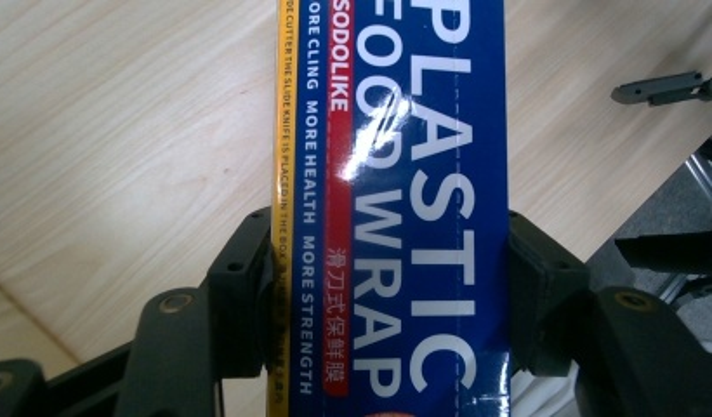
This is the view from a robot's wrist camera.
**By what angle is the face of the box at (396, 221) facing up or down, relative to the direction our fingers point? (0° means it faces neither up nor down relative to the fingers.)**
up by 23°

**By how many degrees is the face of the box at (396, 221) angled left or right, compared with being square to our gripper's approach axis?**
right by 3°

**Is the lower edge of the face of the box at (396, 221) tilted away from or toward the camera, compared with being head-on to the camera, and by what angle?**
toward the camera by 3°

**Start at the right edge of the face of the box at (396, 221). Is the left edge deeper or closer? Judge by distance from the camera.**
closer

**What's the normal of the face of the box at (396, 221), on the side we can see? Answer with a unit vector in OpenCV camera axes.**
(0.09, -0.09, -0.99)

